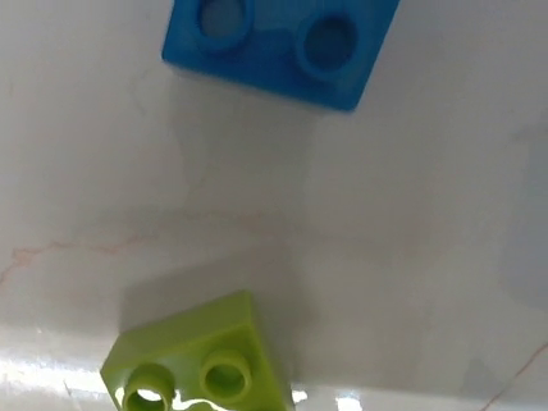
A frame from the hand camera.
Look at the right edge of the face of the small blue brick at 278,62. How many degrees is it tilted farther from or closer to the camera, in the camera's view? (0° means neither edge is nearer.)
Farther by 2 degrees
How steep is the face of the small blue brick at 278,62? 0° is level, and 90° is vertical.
8 degrees
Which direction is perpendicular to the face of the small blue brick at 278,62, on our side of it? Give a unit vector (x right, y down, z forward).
[0.03, 0.28, -0.96]
